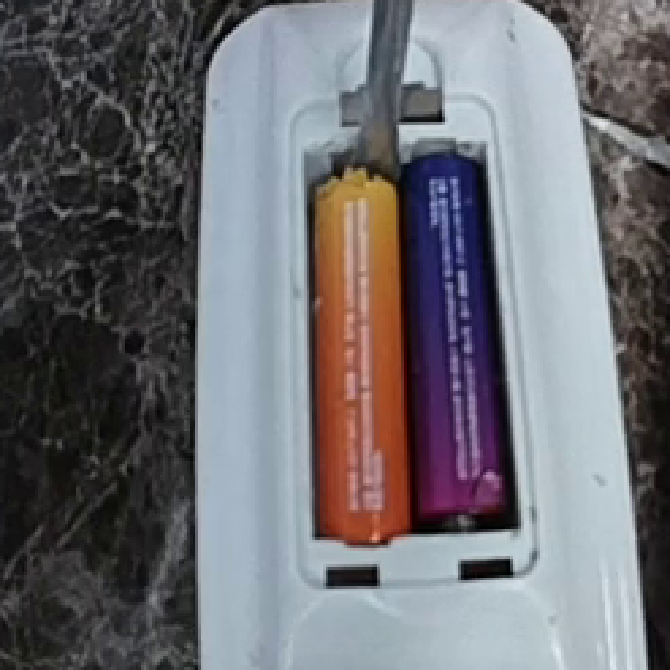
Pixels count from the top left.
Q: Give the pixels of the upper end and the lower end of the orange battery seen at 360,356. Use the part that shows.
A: 357,169 and 365,544
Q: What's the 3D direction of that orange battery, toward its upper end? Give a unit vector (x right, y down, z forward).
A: (-0.01, -0.96, 0.29)
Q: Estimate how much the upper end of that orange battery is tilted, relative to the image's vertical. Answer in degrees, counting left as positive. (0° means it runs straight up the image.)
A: 1
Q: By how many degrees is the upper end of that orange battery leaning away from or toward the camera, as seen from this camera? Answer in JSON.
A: {"direction": "away", "degrees": 16}
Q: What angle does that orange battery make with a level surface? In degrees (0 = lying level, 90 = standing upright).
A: 9°
